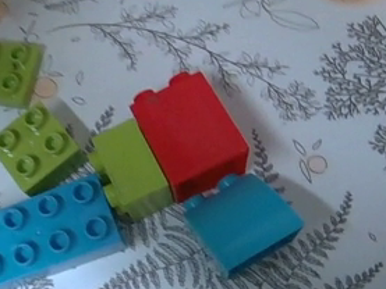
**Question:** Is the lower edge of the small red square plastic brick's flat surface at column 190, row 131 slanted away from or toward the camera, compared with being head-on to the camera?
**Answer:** Toward the camera.

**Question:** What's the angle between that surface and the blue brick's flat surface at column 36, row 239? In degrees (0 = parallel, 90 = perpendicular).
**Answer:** 1°.

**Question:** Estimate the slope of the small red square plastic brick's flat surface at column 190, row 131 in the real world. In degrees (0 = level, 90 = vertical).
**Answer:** 1°.

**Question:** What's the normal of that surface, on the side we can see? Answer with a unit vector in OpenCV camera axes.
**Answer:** x=-0.02, y=-0.35, z=-0.94

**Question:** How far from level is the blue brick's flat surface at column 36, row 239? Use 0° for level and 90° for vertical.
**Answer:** 1°.

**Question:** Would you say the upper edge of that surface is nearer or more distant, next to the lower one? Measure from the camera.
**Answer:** More distant.

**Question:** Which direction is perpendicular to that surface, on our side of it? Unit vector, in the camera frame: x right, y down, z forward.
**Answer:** x=-0.03, y=-0.34, z=-0.94

